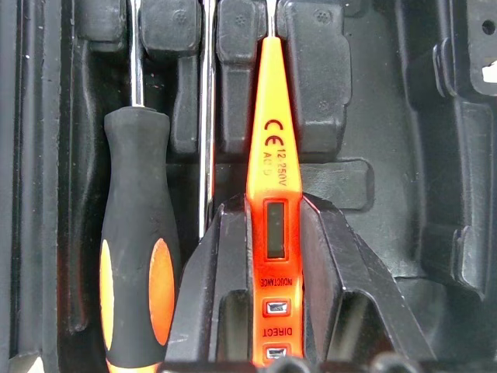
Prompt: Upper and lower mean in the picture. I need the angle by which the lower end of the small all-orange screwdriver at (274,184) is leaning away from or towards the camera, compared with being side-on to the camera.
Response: Towards by 5°.

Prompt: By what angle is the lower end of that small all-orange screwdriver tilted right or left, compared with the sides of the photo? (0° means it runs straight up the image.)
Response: Right by 2°.

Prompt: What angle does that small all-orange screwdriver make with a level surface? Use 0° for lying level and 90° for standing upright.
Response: 2°.

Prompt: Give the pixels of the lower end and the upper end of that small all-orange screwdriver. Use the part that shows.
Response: (278,366) and (268,0)

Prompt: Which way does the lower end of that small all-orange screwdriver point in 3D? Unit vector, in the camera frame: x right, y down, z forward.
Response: x=0.02, y=1.00, z=-0.06

